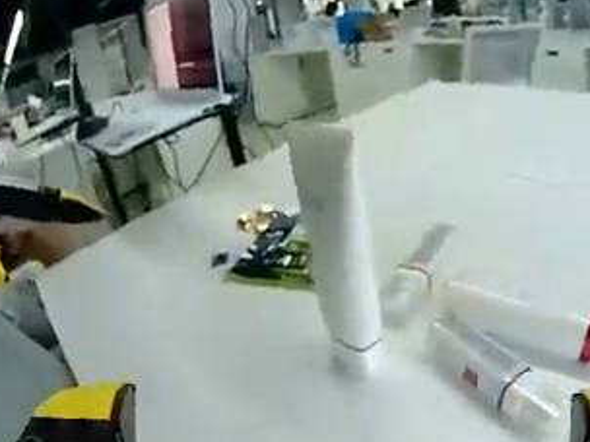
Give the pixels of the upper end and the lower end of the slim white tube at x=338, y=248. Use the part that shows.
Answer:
x=311, y=122 and x=366, y=374
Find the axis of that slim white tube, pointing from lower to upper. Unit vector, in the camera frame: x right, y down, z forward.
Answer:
[-0.23, -0.88, -0.41]
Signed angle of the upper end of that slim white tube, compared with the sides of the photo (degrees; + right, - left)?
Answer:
-12
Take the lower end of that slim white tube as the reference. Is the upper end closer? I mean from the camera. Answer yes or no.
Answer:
Yes
